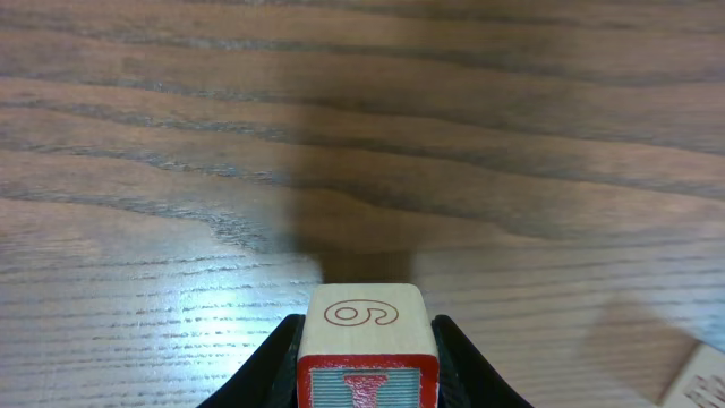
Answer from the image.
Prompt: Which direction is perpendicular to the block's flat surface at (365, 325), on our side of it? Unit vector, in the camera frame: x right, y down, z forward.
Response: [-0.03, -0.95, -0.30]

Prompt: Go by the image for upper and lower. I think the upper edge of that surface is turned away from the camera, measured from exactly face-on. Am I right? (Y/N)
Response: Y

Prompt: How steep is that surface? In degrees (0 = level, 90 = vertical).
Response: 82 deg

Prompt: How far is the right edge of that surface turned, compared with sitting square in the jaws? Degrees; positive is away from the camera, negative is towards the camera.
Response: -2

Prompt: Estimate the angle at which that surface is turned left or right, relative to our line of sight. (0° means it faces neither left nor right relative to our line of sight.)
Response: left by 2 deg

